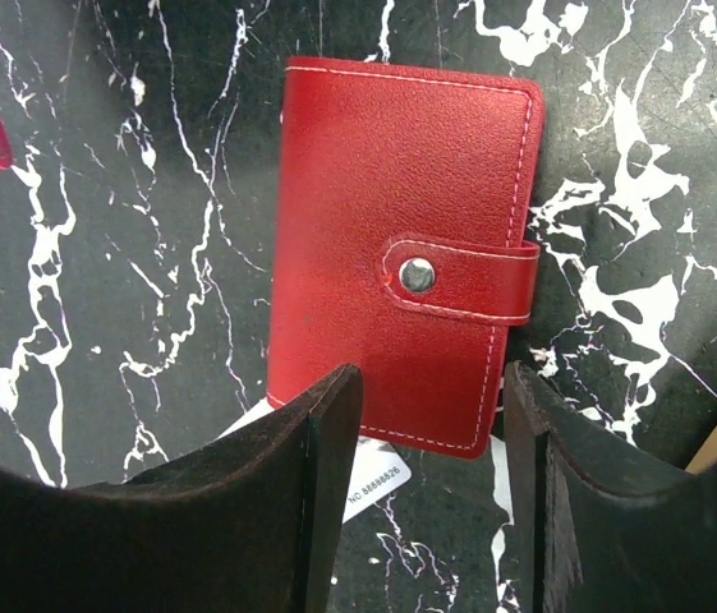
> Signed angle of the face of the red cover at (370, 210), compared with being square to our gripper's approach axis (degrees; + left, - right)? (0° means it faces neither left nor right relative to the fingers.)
18
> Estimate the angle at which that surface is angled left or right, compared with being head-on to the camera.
22° left
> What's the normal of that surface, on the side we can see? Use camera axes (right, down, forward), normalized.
x=-0.40, y=0.21, z=-0.89
